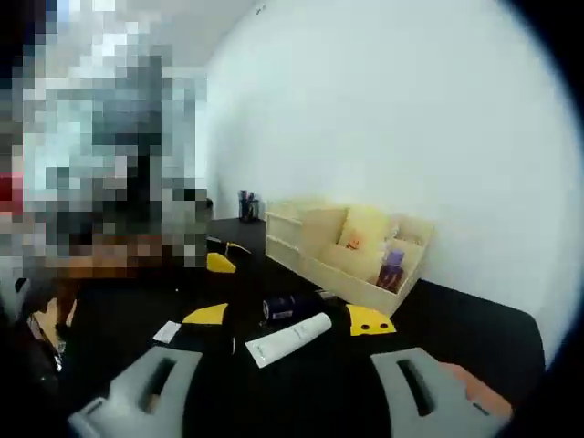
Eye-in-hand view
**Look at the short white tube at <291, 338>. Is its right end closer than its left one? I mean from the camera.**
No

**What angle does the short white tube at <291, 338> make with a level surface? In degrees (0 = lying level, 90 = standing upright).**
12°

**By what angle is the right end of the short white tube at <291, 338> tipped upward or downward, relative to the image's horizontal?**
Up by 26°

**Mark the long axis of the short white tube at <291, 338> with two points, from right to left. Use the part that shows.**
<329, 318> and <251, 356>

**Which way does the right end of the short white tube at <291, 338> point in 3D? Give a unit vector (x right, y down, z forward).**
[0.86, -0.26, 0.43]

